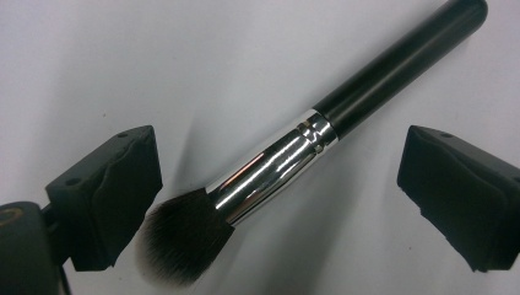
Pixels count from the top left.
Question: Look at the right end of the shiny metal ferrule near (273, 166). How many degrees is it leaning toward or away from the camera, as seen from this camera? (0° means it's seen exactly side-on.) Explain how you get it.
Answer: Ends: right (328, 122); left (219, 211)
Axis, left to right (right, down, forward): [0.78, -0.63, 0.05]
Result: 3° away from the camera

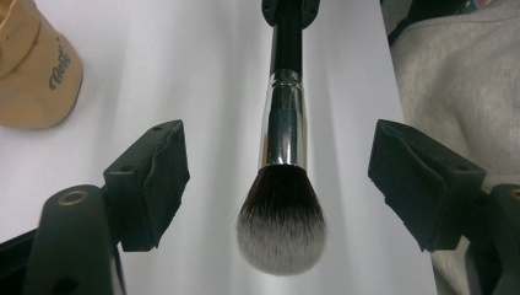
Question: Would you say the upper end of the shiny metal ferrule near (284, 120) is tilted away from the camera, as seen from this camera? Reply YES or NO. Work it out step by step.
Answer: Ends: upper (288, 70); lower (281, 169)
Axis, lower to upper (right, down, forward): [0.11, -0.85, 0.52]
Result: YES

